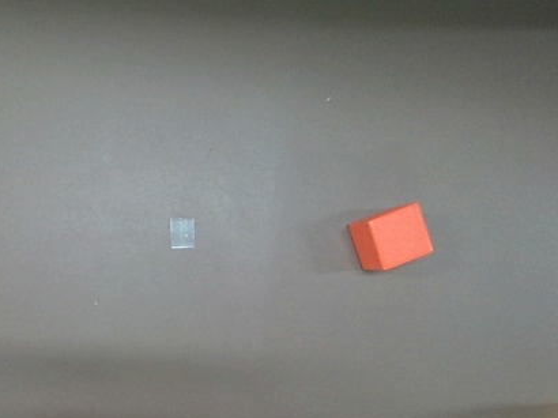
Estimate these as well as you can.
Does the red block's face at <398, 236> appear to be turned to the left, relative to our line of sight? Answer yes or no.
no
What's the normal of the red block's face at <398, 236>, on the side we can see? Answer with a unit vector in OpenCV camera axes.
[0.25, -0.07, -0.96]
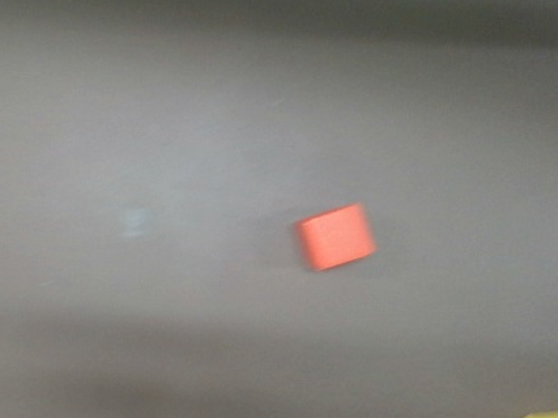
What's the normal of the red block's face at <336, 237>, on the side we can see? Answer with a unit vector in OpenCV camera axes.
[0.19, -0.04, -0.98]
